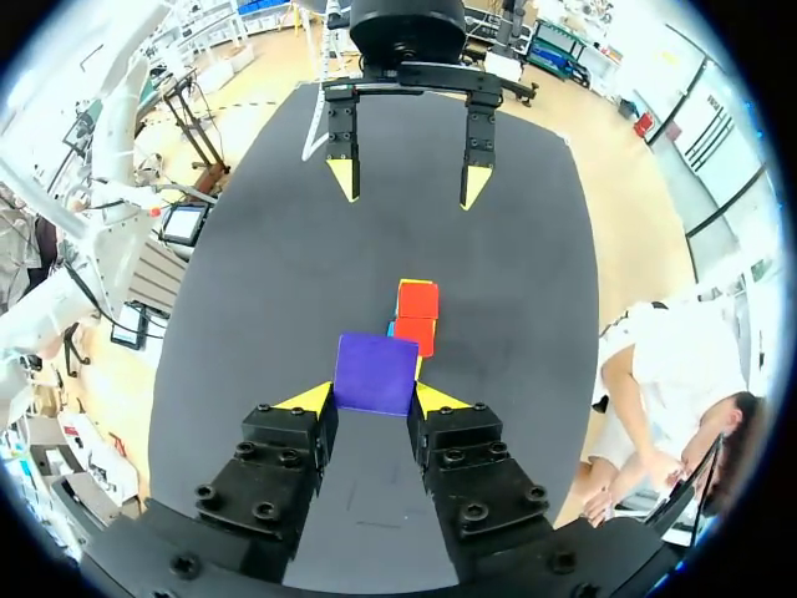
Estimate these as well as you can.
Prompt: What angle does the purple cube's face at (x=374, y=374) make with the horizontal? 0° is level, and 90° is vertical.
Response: 12°

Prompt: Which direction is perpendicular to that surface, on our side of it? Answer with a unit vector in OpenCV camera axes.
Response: [0.03, -0.06, -1.00]

